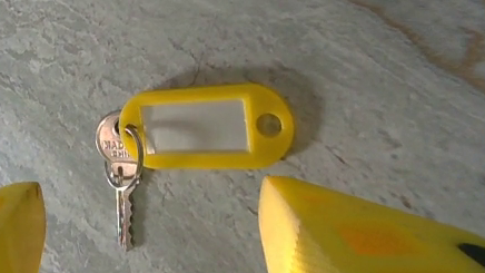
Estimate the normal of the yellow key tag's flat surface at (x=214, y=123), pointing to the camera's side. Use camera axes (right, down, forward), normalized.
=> x=-0.22, y=0.32, z=-0.92
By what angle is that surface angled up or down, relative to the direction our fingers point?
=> up by 19°
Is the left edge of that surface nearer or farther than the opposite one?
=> farther
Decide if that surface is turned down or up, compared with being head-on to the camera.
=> down
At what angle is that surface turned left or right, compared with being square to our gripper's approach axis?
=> left by 25°
